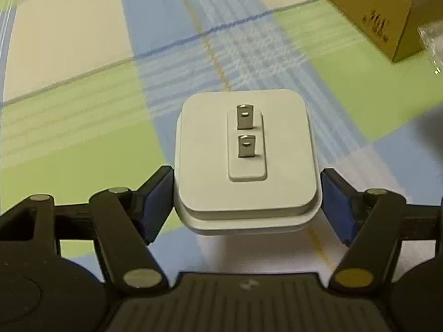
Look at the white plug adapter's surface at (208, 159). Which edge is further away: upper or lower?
upper

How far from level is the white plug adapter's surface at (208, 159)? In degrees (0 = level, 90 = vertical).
5°

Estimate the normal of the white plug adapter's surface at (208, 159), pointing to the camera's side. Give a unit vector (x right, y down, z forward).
(-0.06, -0.37, -0.93)

